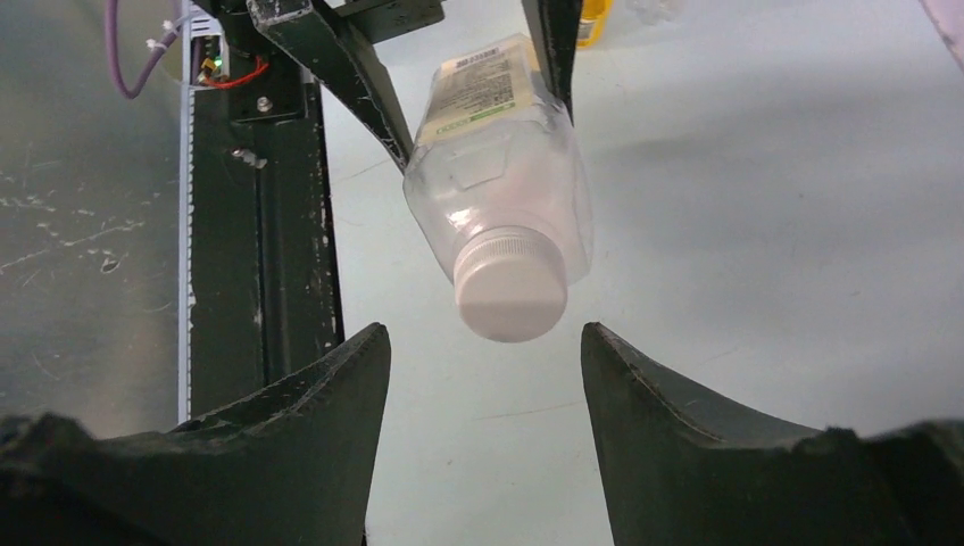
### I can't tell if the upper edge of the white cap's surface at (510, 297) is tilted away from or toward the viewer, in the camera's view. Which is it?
Toward the viewer.

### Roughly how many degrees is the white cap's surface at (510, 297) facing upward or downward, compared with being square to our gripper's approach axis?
Upward by 22°.

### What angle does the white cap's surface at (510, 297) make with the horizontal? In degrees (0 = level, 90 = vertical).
48°.

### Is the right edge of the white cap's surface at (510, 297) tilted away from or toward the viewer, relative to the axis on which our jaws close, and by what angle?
0°.

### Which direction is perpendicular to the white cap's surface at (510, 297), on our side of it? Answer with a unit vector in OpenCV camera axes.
[-0.02, 0.49, -0.87]

